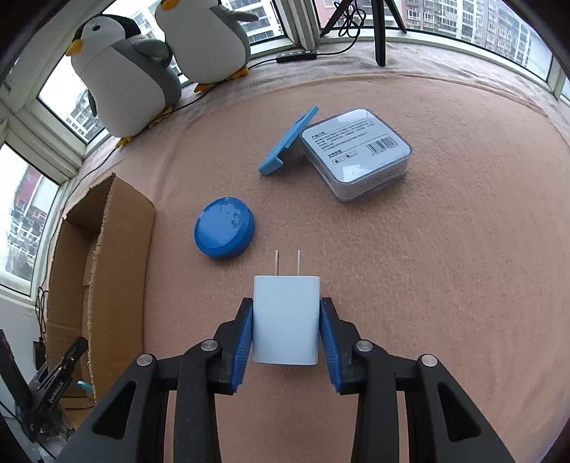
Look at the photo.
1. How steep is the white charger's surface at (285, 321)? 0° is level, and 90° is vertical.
8°
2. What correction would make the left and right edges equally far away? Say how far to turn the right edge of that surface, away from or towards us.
turn it 7° away from us
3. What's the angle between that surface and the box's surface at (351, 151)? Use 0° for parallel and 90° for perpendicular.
8°
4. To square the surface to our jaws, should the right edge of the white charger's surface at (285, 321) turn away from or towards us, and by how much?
turn it 7° away from us
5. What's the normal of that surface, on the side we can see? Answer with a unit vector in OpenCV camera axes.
x=-0.12, y=-0.34, z=-0.93
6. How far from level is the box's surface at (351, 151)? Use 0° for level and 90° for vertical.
1°
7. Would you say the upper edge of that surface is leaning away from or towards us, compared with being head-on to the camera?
away from us
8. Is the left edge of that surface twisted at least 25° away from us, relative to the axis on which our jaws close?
no
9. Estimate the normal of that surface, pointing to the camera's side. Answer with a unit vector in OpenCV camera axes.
x=-0.25, y=-0.39, z=-0.89
